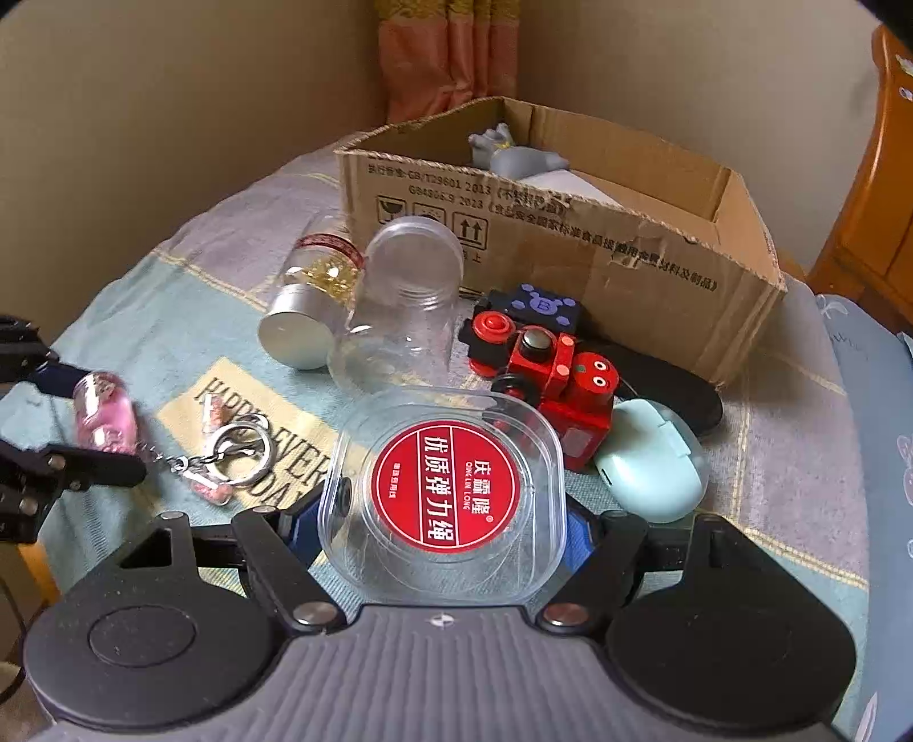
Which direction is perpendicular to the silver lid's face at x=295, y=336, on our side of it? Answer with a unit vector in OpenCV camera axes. [-0.05, 0.72, -0.70]
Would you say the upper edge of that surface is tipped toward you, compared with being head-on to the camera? Yep.
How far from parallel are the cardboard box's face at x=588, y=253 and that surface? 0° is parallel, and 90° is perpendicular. 23 degrees.
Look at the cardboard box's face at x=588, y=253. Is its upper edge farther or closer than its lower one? Closer.
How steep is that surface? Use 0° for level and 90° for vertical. 88 degrees.
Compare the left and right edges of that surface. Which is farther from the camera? The left edge.
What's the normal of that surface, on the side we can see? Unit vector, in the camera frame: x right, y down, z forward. [-0.44, 0.64, -0.63]
